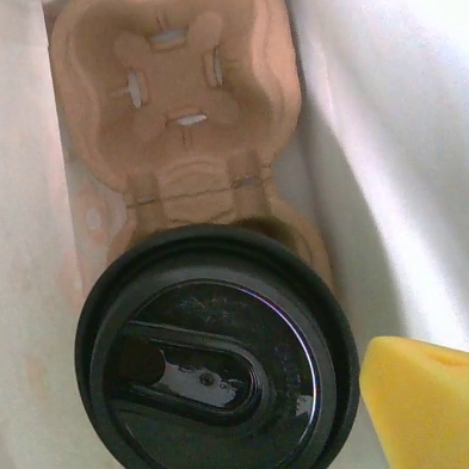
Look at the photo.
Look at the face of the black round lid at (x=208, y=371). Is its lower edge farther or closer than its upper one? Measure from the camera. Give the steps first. Normal (right, down, forward): x=0.02, y=0.21, z=-0.98
Result: Farther.
